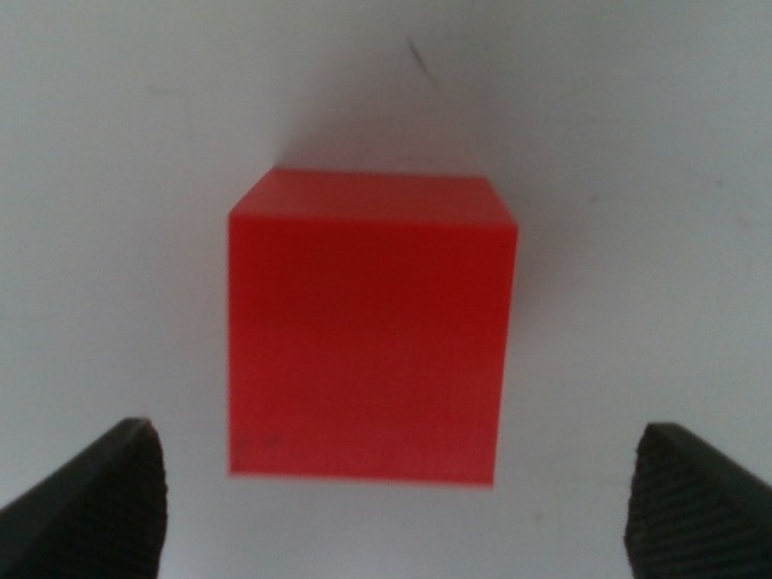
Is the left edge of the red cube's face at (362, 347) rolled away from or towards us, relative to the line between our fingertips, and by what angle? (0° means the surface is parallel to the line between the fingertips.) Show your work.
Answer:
Normal (right, down, forward): (0.00, 0.28, -0.96)
Line between the fingertips: (1.00, 0.01, 0.04)
Result: 2° away from us
